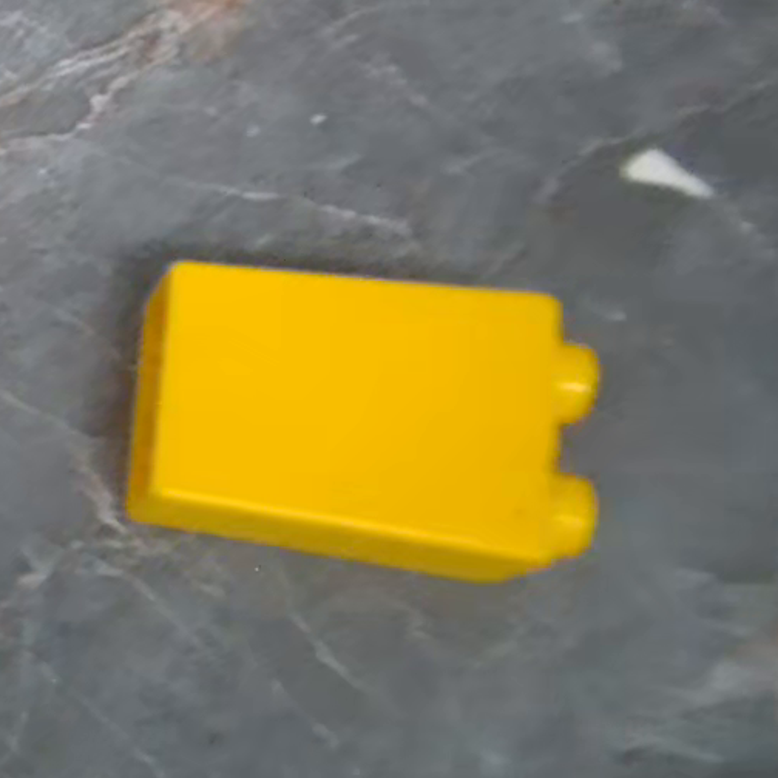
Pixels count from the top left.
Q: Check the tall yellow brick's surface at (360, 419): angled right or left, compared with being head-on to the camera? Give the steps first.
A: Normal (right, down, forward): [0.33, -0.27, -0.90]
Result: right
